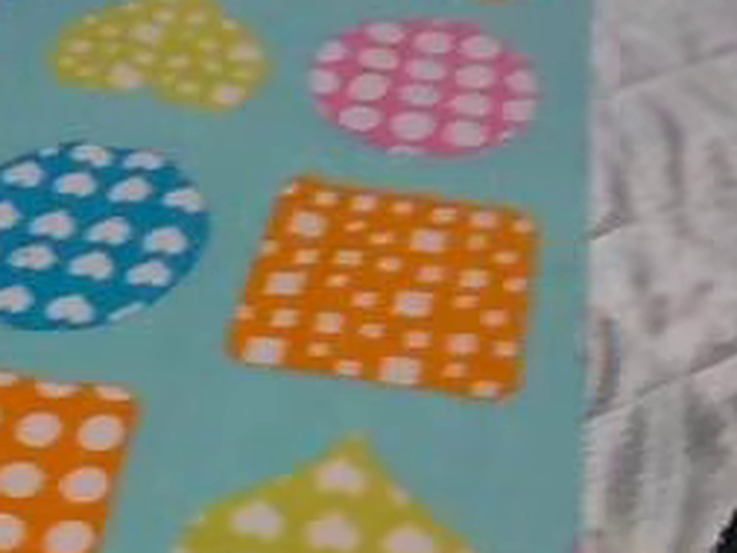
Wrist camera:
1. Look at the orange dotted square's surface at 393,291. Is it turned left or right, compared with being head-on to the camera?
right
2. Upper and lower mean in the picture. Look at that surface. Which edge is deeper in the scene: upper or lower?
the upper edge
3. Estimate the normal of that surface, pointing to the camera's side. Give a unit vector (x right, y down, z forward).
[0.10, -0.75, -0.65]
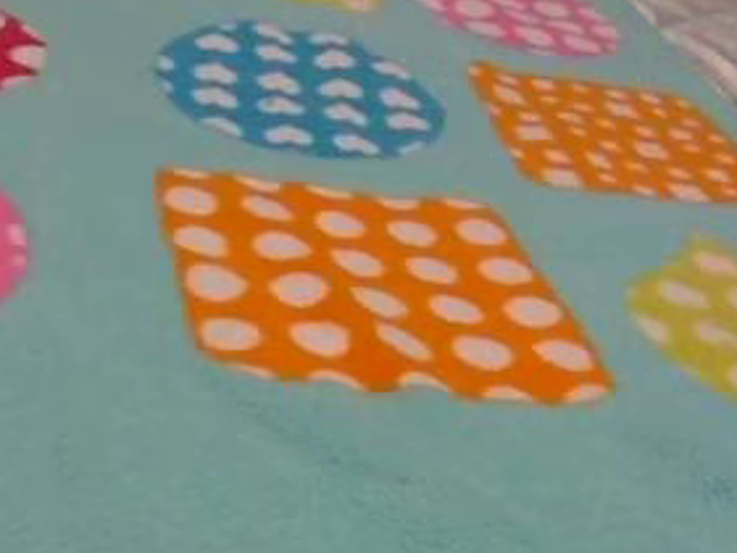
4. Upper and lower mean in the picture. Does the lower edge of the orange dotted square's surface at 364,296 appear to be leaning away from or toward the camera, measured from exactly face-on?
toward the camera
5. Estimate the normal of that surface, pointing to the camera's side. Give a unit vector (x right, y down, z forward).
[0.23, -0.87, -0.44]
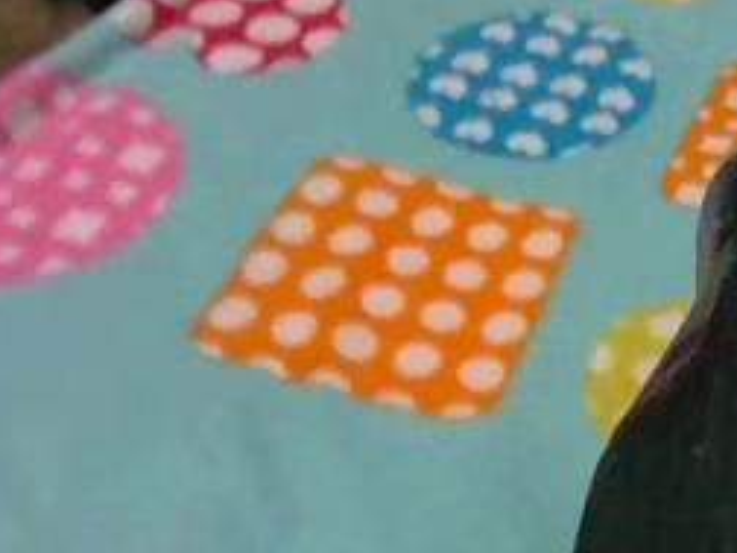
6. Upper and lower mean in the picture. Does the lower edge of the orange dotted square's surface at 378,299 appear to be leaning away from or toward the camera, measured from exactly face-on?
toward the camera
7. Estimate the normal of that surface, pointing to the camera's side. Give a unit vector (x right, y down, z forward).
[-0.04, -0.71, -0.70]
